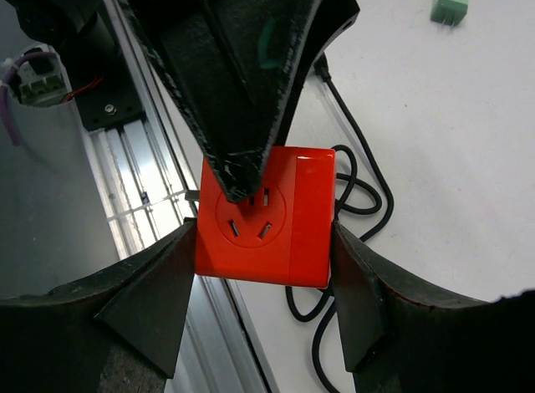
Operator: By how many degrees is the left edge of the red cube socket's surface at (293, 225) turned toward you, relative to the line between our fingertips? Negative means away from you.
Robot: -5
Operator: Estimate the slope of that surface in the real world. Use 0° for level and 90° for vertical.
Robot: 17°
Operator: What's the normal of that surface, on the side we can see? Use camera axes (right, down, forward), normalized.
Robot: x=-0.13, y=-0.04, z=-0.99
